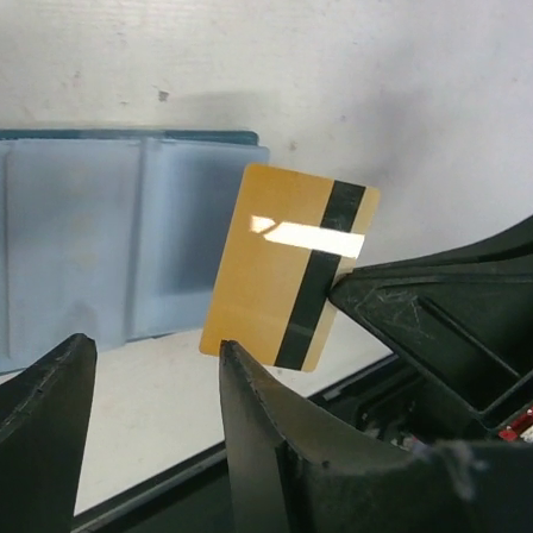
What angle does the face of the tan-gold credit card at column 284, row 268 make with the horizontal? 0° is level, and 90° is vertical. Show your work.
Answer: Normal (right, down, forward): (0.10, 0.34, -0.94)
Up: (0.71, 0.33, -0.62)
Result: 40°
